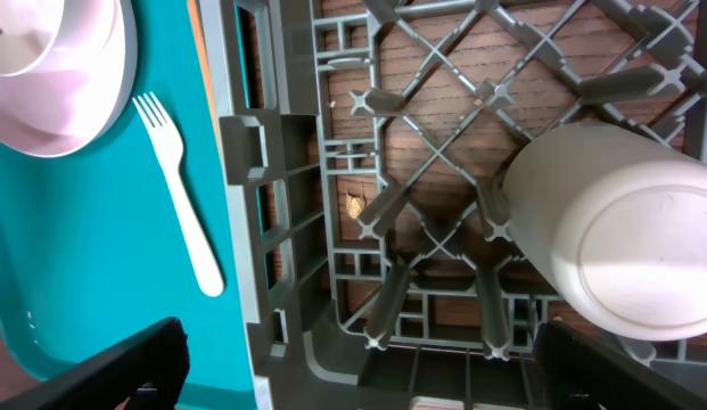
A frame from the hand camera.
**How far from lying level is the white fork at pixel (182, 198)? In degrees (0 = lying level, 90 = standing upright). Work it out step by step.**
Ends: upper (148, 93); lower (214, 297)
Axis, lower to upper (right, down, forward): x=-0.24, y=-0.96, z=-0.16
Up: x=-0.27, y=0.23, z=-0.93
Result: 1 deg

